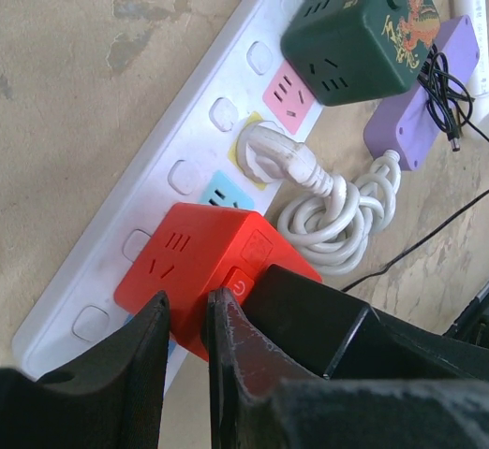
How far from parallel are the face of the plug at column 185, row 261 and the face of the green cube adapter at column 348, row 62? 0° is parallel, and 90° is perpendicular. 86 deg
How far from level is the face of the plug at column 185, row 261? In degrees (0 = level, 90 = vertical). 89 deg
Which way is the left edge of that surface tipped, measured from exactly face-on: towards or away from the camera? Away
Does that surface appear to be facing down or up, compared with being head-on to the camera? Up
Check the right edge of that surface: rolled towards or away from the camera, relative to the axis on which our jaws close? Towards
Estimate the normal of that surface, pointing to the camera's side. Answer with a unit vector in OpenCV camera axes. [-0.61, -0.52, -0.60]
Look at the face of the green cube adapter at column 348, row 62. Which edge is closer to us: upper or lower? Upper
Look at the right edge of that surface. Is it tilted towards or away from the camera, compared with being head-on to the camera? Towards
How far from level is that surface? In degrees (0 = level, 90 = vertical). 89 deg
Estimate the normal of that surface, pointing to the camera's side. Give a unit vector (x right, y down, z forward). [-0.51, 0.80, -0.31]
